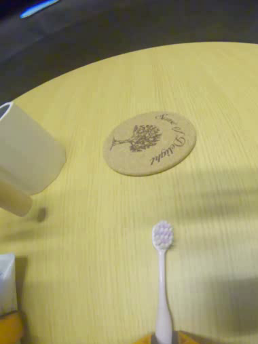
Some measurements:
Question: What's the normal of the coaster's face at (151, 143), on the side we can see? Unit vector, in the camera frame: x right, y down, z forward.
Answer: [-0.35, -0.55, -0.76]

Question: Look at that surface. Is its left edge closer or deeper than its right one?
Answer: deeper

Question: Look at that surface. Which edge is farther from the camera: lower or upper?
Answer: upper

